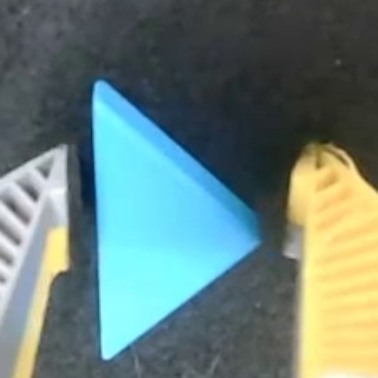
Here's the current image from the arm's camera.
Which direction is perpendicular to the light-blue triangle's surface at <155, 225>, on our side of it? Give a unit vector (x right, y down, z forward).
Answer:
(-0.02, 0.49, -0.87)
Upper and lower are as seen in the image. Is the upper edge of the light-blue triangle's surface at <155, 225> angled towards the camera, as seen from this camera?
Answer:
yes
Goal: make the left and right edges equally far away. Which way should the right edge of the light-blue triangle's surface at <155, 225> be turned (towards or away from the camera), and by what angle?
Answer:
turn it 4 degrees away from the camera
